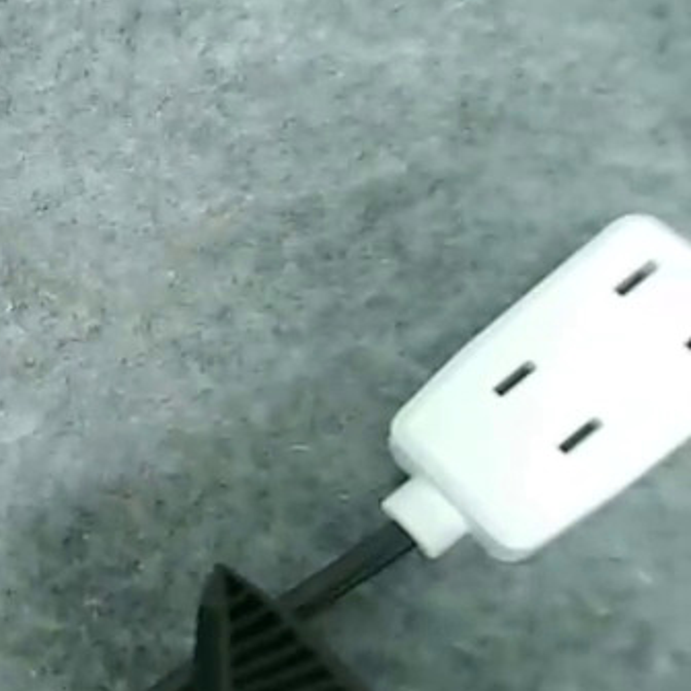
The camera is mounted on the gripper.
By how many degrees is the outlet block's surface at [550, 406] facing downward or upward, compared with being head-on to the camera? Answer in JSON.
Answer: {"direction": "up", "degrees": 16}
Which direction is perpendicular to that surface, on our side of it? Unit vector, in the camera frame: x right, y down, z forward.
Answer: (-0.10, -0.34, -0.94)
